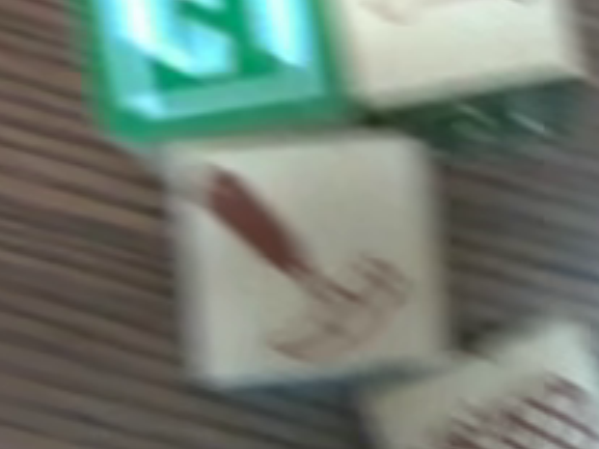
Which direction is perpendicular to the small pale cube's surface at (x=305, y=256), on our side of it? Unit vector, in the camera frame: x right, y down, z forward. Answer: (-0.16, -0.18, -0.97)
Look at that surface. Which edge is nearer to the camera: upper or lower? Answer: Lower
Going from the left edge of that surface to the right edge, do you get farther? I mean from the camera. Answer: No
